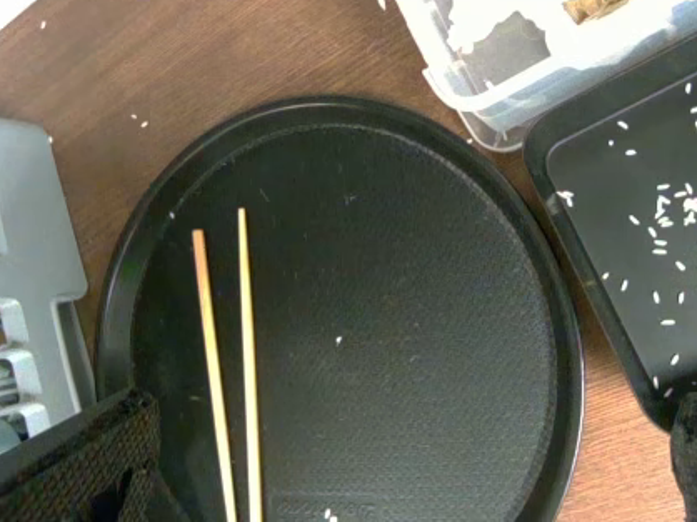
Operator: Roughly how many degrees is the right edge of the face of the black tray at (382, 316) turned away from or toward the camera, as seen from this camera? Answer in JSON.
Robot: {"direction": "toward", "degrees": 22}
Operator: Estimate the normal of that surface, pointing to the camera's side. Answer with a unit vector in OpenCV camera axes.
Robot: (-0.43, 0.00, -0.90)
